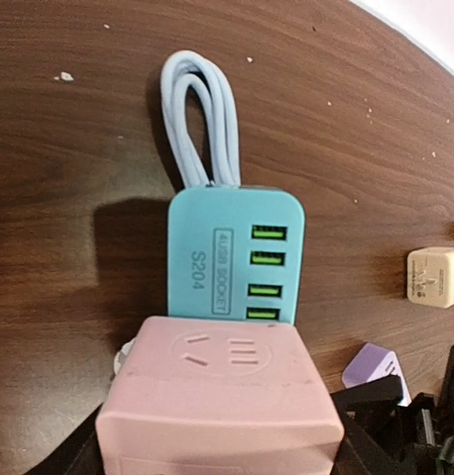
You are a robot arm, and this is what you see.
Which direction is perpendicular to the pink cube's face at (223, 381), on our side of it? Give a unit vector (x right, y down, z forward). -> (0.07, -0.98, -0.17)
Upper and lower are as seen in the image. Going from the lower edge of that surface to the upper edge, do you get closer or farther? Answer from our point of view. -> Farther.
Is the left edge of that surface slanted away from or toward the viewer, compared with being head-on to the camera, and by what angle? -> 7 degrees toward.
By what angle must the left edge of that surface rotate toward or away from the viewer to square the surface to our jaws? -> Turn it 3 degrees away from the viewer.
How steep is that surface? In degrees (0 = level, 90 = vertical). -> 80 degrees.
